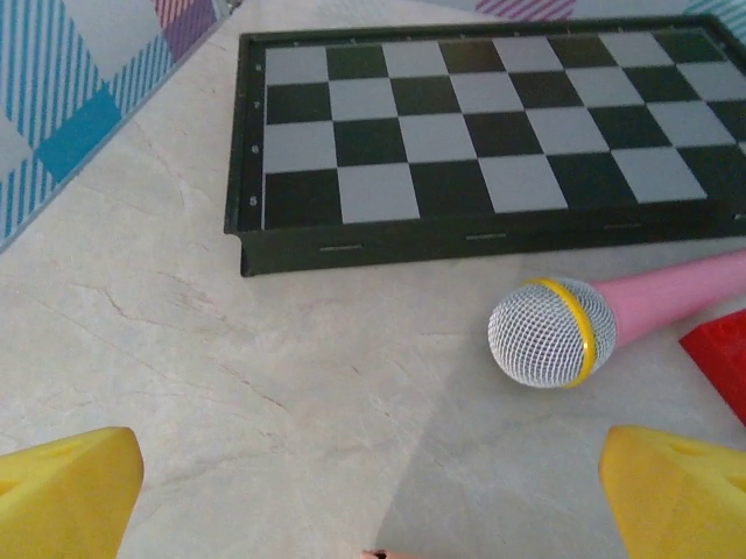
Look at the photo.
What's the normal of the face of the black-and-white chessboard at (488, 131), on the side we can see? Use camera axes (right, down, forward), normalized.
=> [0.03, -0.53, -0.85]
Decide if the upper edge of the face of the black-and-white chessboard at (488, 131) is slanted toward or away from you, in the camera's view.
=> Away.
